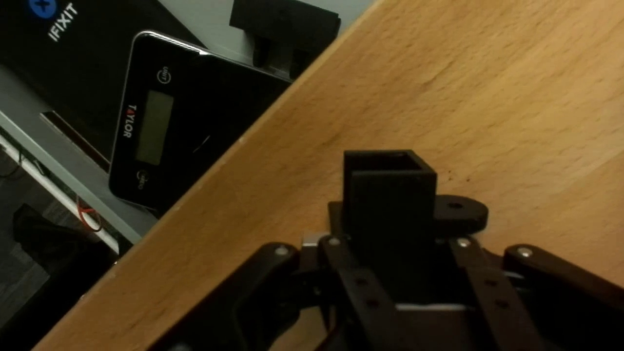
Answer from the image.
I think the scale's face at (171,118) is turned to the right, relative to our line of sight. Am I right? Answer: no
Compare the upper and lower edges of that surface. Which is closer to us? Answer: upper
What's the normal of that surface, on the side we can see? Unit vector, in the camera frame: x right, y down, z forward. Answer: x=-0.10, y=0.29, z=-0.95
